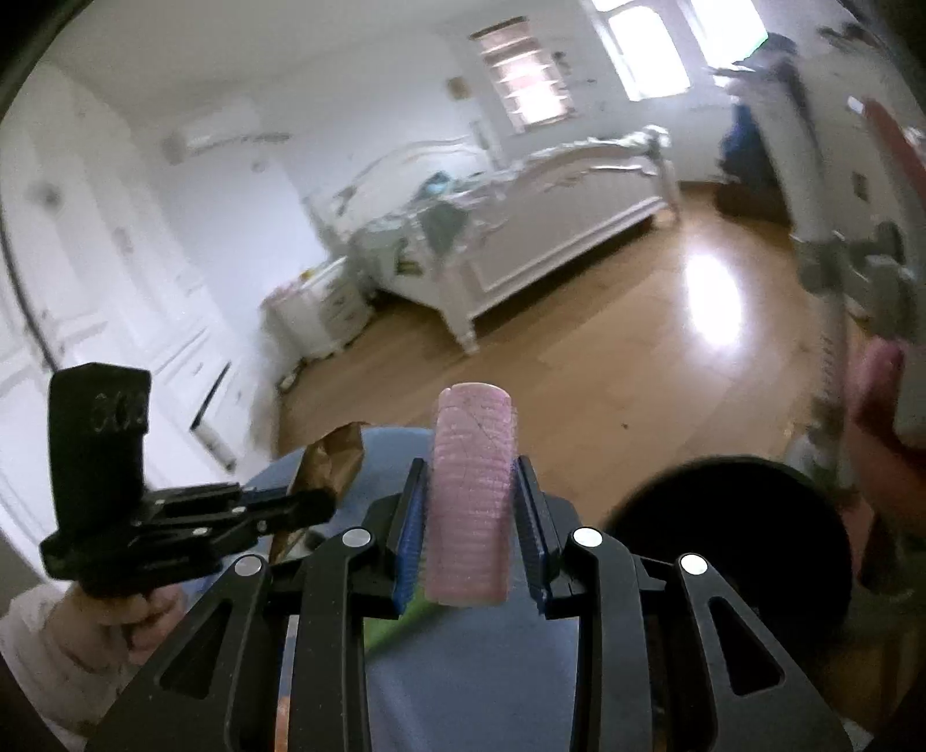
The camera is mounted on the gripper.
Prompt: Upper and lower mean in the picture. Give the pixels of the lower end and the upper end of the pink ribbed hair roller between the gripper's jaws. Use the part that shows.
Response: (466, 606) and (473, 383)

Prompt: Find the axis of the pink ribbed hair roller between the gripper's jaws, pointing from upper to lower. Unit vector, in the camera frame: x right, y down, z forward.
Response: (-0.03, 0.89, -0.46)

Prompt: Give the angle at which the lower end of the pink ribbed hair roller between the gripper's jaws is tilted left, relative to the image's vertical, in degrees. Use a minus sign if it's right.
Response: 2

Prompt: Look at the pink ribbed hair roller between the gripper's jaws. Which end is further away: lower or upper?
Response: the upper end

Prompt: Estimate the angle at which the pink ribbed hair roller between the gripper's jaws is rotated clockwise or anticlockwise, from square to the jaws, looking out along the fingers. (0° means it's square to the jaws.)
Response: 2 deg clockwise

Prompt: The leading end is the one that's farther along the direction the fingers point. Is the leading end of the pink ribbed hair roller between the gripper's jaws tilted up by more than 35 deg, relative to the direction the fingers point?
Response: yes

